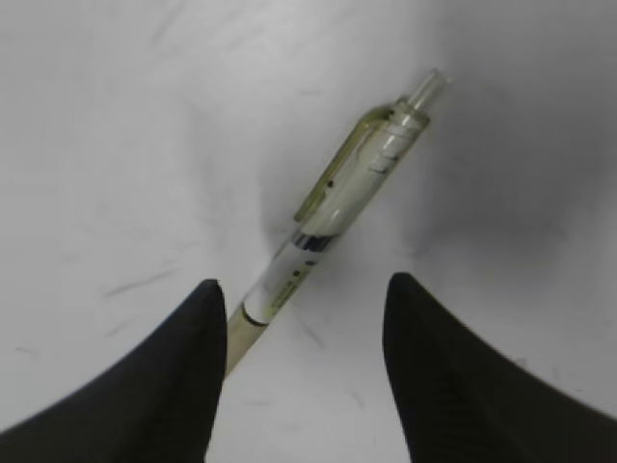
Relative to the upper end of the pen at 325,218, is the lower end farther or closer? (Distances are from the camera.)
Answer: Farther.
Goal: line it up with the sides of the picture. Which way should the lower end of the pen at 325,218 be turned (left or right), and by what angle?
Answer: Turn it 36° right.
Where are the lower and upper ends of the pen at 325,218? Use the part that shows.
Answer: 216,366 and 434,68
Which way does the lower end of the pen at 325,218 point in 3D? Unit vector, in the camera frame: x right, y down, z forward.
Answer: x=-0.55, y=0.75, z=0.37
